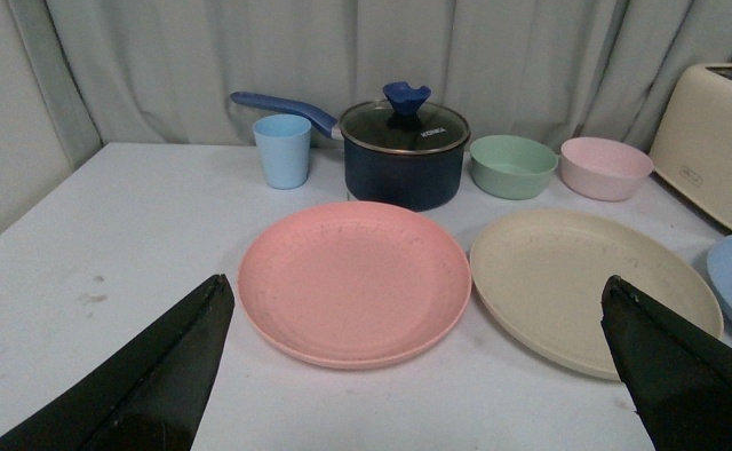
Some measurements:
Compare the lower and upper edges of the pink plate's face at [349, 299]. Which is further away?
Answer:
The upper edge.
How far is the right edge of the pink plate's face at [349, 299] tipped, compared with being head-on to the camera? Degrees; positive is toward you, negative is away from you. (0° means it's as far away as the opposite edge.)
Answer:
0
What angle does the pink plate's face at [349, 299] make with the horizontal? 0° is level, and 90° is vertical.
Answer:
1 degree.
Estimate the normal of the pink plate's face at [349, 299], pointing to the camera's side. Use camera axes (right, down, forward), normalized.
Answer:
[0.02, -0.81, -0.59]
